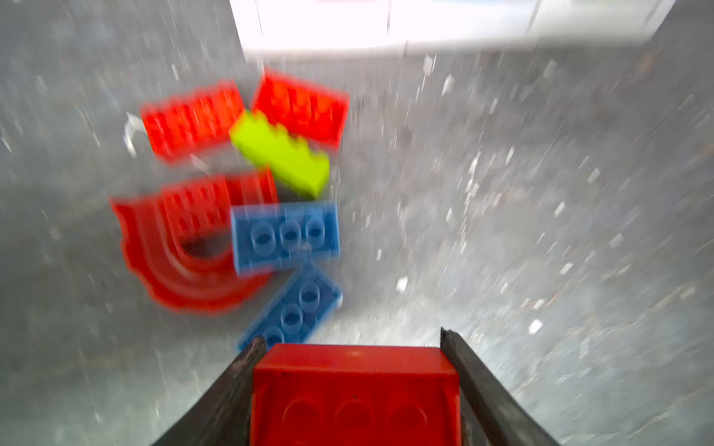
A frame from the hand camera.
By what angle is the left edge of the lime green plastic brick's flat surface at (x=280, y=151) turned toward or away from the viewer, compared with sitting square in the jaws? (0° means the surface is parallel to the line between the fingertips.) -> 7° toward the viewer
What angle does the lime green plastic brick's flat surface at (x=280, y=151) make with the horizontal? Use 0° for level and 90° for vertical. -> 1°
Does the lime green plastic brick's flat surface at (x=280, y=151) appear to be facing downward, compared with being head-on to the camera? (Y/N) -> N
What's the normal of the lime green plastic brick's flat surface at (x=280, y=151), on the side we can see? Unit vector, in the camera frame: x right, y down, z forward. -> [0.13, -0.12, -0.98]
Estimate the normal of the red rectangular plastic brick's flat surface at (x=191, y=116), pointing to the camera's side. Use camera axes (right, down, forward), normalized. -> [0.15, -0.12, -0.98]
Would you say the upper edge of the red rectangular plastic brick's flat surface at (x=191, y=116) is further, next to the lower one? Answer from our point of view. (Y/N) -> Y
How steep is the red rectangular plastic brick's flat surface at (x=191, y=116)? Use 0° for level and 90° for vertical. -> 1°
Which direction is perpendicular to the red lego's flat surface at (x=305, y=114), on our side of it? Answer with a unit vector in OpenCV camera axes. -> [0.13, -0.01, -0.99]
